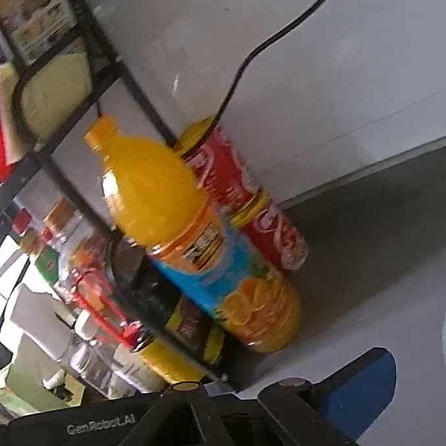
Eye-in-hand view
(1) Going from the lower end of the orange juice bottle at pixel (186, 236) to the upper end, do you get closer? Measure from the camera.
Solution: Yes
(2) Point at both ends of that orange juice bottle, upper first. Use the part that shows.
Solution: (95, 122) and (290, 340)
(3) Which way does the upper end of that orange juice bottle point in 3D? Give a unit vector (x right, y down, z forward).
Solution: (-0.65, -0.69, -0.33)
